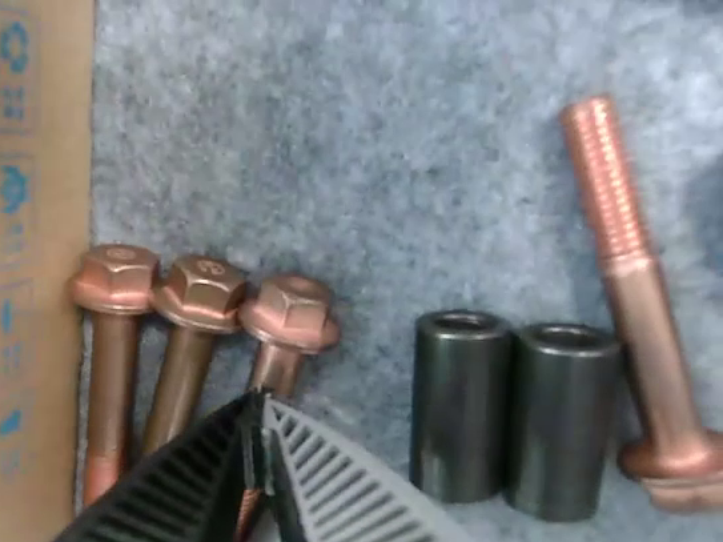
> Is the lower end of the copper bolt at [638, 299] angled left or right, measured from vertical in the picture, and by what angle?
15 degrees right.
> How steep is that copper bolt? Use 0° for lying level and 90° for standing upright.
5 degrees.
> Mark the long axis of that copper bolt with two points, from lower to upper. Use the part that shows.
[692, 511] and [585, 100]
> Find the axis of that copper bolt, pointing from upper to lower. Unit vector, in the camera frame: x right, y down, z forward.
[0.30, 0.95, 0.06]
